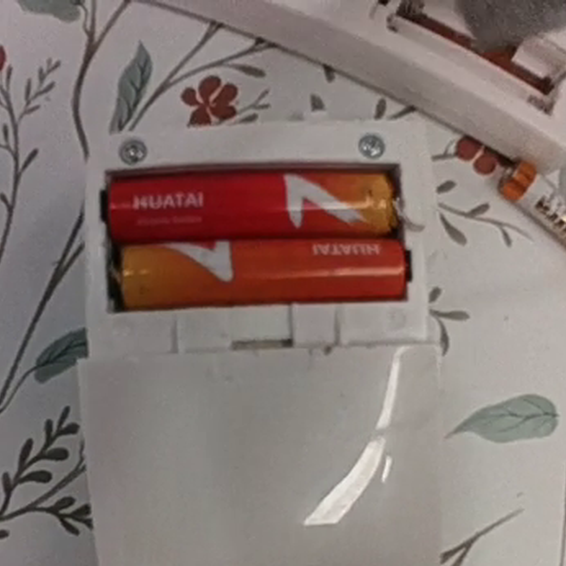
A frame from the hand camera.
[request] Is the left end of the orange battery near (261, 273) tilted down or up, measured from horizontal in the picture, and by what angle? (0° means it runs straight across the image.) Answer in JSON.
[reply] {"direction": "down", "degrees": 2}
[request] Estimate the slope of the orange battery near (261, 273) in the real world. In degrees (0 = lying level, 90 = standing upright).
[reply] 2 degrees
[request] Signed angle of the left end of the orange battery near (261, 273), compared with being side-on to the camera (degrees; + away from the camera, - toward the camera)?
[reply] -4
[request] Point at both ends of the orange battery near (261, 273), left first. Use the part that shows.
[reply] (115, 280) and (406, 271)
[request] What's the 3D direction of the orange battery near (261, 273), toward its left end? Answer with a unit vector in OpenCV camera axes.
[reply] x=-0.99, y=0.03, z=-0.10
